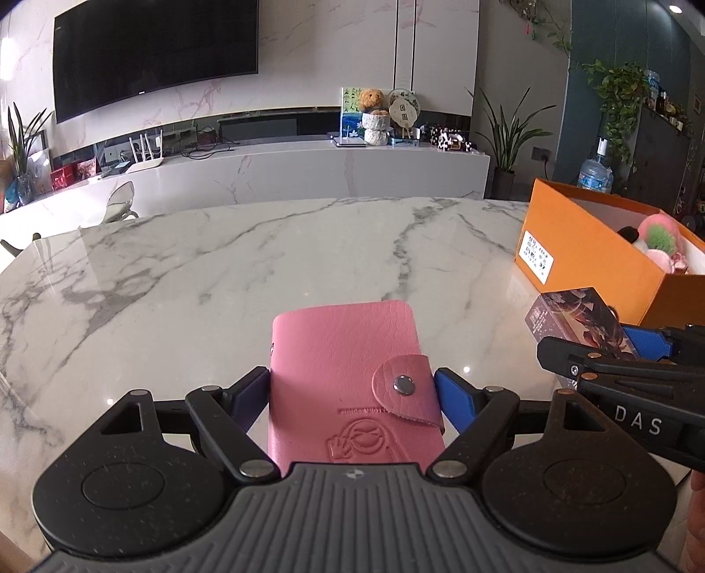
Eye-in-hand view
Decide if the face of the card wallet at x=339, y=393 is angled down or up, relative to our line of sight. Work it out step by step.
Normal (right, down, forward): x=-0.04, y=-0.65, z=-0.76
Result: Up
